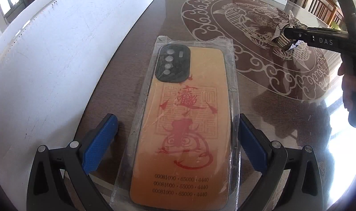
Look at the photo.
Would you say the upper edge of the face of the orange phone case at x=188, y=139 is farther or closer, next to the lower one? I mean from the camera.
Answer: farther
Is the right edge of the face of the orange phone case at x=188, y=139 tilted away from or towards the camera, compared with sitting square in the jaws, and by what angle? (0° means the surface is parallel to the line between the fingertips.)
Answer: towards the camera by 3 degrees
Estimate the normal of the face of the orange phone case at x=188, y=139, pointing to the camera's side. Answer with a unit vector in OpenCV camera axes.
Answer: x=-0.02, y=-0.46, z=-0.89
